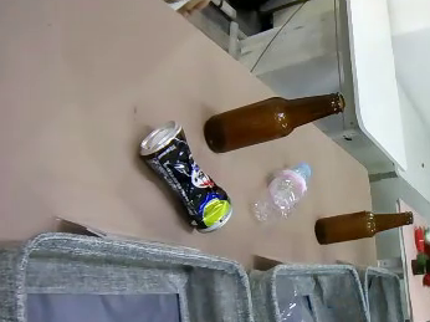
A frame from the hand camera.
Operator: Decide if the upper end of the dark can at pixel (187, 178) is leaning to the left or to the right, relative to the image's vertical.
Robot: To the left.
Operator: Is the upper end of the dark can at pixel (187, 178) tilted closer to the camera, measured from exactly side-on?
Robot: Yep.
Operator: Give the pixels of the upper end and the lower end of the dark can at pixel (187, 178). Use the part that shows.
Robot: (153, 130) and (223, 225)
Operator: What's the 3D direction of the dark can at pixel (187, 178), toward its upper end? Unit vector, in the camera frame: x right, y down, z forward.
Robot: x=-0.49, y=-0.72, z=-0.49
